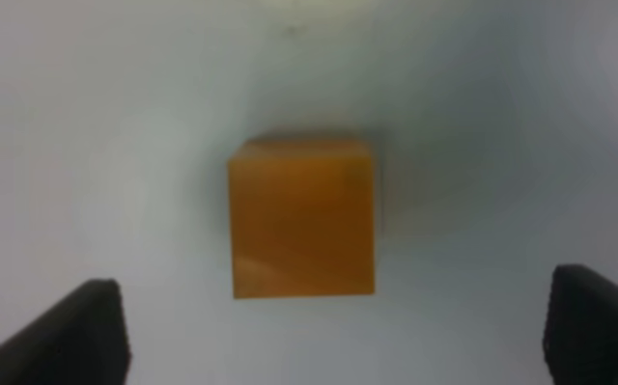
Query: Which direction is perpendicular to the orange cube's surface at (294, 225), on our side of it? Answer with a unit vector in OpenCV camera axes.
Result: (0.02, 0.17, -0.99)
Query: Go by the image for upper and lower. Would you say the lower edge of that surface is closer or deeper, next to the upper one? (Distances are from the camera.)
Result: Deeper
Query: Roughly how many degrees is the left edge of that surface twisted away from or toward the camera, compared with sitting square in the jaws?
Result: Away by 1 degree
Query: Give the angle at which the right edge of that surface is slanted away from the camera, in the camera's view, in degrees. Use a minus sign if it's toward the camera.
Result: 0
